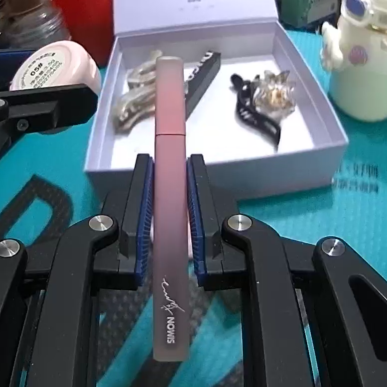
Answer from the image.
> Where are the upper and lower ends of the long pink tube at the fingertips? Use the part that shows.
169,56 and 171,364
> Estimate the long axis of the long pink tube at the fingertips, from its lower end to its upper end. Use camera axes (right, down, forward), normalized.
(-0.04, -0.97, 0.26)
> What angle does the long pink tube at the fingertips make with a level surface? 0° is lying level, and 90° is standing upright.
16 deg
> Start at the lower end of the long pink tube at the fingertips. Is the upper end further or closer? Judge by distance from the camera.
further
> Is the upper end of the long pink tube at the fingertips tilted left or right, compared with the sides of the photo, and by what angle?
0 deg
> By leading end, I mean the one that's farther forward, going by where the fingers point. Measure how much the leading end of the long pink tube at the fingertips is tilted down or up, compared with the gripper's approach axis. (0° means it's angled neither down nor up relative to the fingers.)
up by 39 deg
